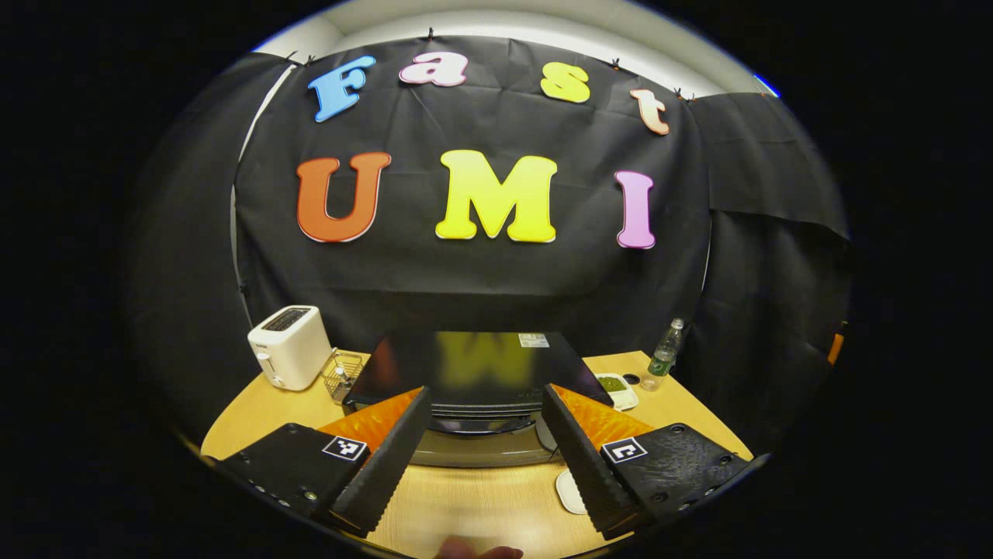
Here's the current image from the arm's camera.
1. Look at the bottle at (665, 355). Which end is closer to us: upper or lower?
upper
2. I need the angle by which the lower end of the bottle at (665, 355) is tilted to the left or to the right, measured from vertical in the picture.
25 deg left
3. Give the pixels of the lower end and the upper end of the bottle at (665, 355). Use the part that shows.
(646, 390) and (680, 319)
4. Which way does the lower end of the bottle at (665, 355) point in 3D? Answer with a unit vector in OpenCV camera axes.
(-0.15, 0.97, 0.19)
